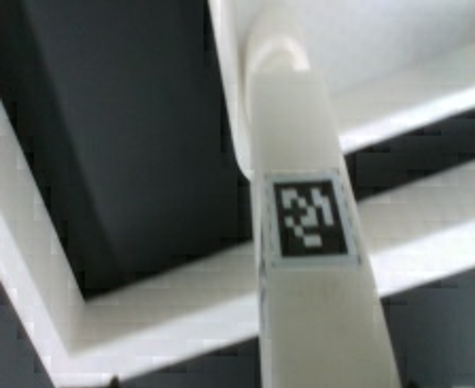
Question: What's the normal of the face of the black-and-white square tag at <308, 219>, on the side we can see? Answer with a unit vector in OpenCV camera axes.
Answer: [-0.01, -0.76, -0.65]

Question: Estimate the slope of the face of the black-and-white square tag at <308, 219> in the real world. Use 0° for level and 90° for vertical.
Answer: 82°

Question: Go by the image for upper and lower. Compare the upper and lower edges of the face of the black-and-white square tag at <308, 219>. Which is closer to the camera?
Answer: the lower edge

